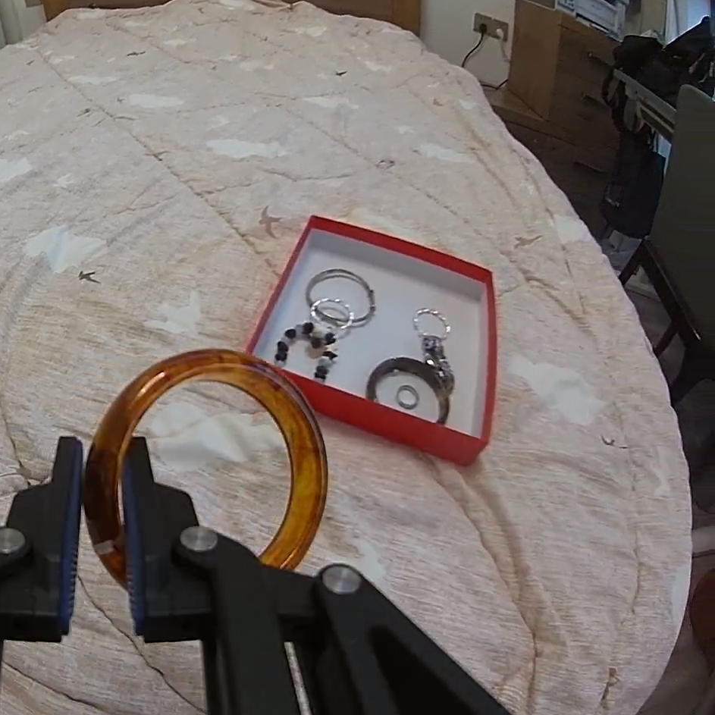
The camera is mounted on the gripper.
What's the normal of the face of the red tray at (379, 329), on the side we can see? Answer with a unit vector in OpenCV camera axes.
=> (0.24, -0.63, -0.74)
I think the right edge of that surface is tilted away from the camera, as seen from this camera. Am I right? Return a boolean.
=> True
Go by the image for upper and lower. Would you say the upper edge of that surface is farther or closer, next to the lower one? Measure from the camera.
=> Farther
